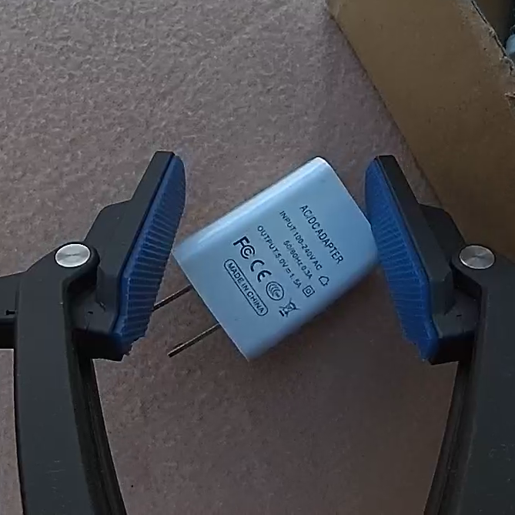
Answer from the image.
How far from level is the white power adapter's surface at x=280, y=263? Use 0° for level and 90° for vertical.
4 deg
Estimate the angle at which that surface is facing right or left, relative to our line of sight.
right by 11 deg
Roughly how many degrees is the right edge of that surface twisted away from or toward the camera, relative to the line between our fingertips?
away from the camera by 10 deg
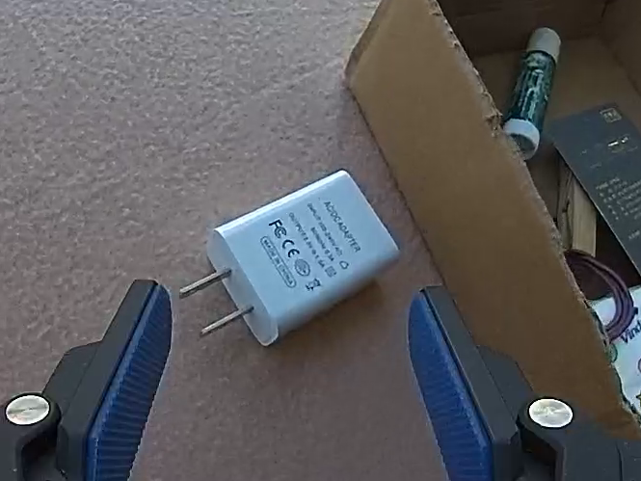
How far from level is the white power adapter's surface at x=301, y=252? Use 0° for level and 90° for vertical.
1 deg
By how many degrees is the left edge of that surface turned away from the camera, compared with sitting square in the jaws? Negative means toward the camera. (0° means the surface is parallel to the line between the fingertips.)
-15
